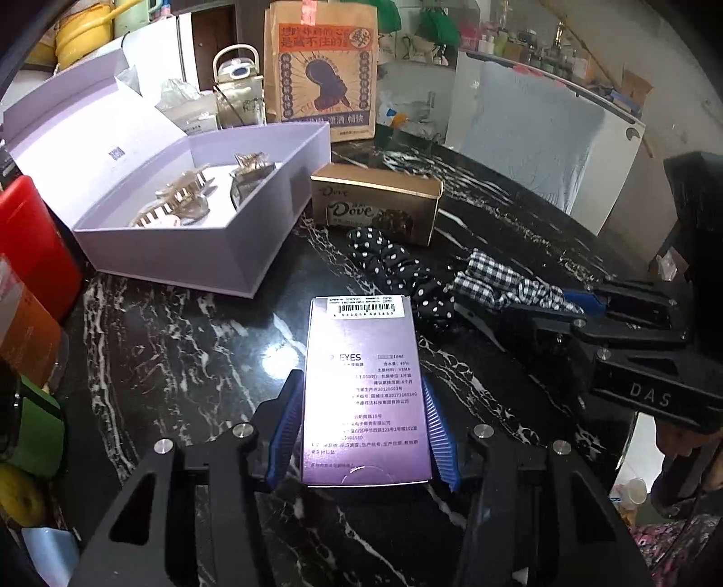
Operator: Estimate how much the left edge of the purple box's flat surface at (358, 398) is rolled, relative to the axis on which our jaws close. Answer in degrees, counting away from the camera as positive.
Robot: 0
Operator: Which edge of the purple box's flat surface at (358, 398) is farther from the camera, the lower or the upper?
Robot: The upper edge.
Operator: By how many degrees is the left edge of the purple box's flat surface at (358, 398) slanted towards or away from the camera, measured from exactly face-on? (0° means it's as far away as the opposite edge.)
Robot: 1° towards the camera.
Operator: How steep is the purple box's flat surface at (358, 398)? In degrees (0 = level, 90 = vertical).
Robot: 0°.
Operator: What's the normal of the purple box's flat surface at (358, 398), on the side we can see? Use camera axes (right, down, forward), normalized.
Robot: (0.02, -0.64, -0.77)
